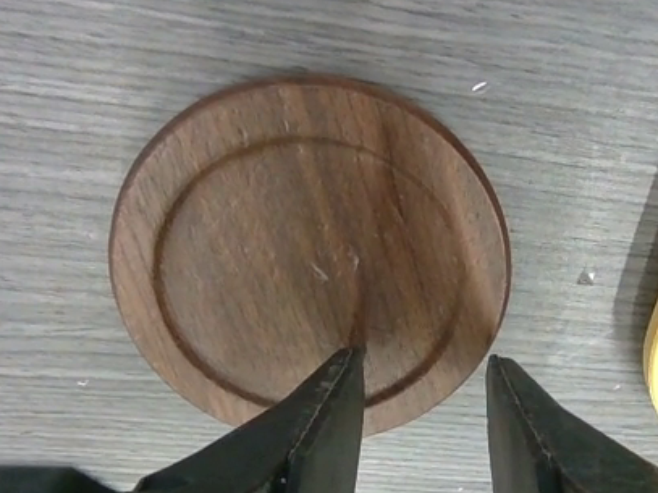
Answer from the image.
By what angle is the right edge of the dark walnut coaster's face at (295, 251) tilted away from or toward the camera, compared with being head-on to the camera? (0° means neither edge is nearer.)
7 degrees toward the camera
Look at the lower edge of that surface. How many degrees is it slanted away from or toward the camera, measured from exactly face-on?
23 degrees away from the camera
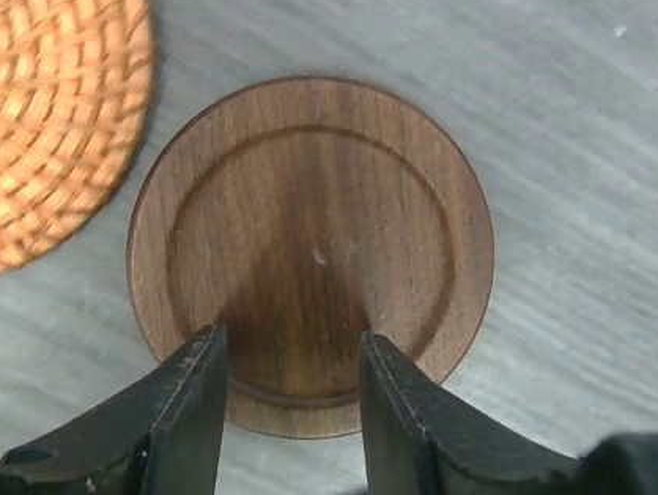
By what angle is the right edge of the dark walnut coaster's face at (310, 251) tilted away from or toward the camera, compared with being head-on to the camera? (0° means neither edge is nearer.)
2 degrees away from the camera
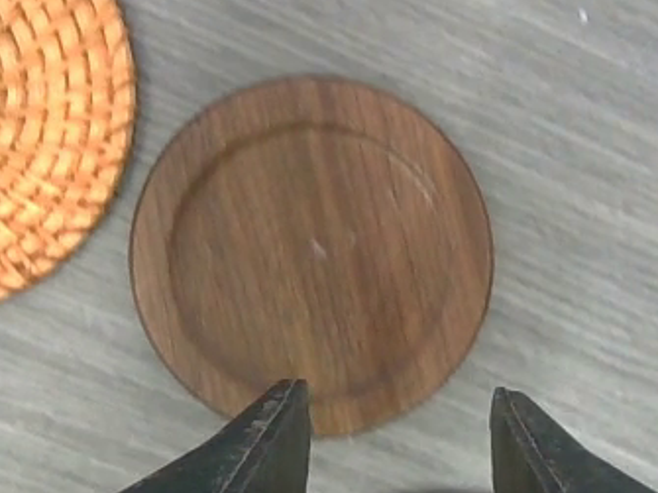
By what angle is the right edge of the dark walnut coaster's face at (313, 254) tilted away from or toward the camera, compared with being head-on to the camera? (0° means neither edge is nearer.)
2 degrees toward the camera
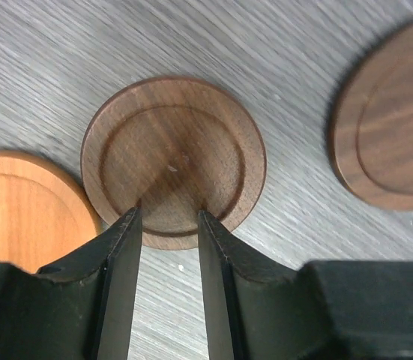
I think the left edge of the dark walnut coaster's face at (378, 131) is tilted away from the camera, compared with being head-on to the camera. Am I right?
no
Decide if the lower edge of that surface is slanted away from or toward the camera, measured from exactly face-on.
away from the camera
